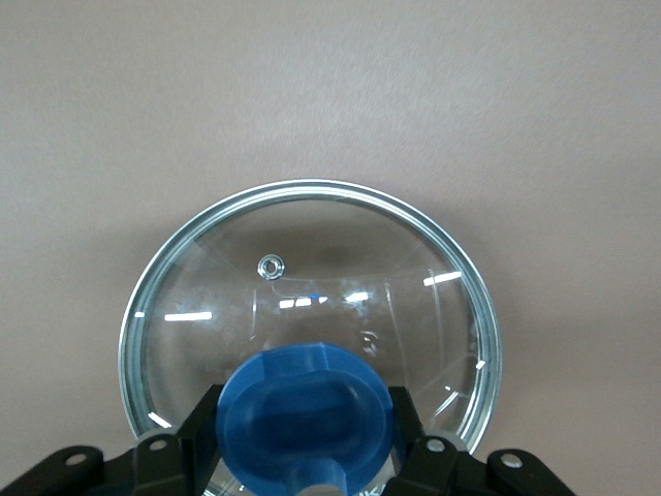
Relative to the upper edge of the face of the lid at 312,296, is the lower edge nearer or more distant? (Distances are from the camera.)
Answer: more distant
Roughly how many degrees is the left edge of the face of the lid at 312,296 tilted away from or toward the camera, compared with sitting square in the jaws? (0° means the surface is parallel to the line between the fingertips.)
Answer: 0°
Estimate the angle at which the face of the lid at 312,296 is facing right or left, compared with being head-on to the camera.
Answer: left by 3°
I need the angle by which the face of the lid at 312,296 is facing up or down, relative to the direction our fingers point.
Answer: down by 4°
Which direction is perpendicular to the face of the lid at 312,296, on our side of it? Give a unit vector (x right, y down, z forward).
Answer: [-0.01, 0.14, -0.99]
